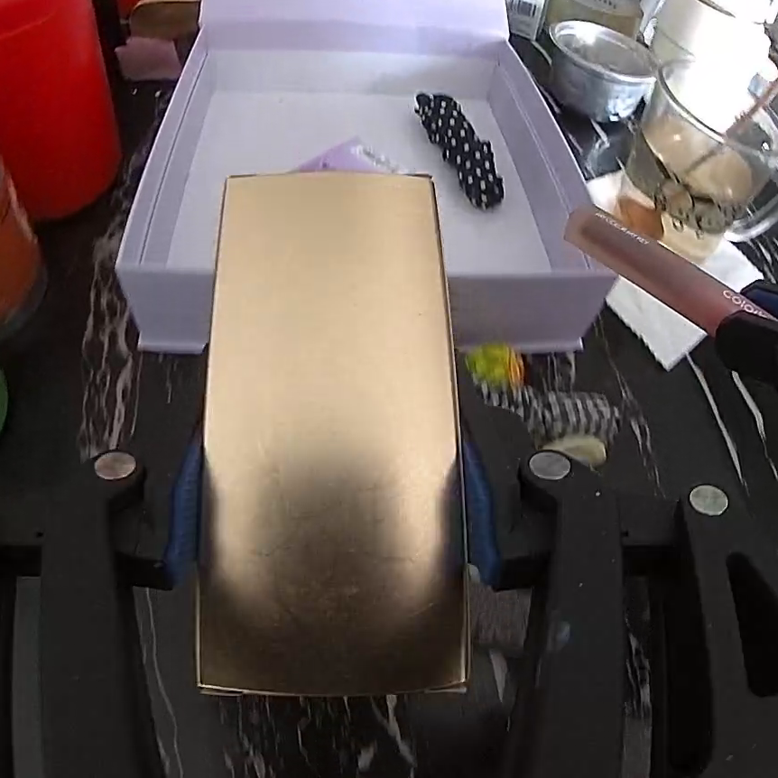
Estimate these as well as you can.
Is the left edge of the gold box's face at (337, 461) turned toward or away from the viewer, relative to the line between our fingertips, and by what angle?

0°

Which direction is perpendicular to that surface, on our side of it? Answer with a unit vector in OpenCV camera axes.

[0.12, -0.22, -0.97]

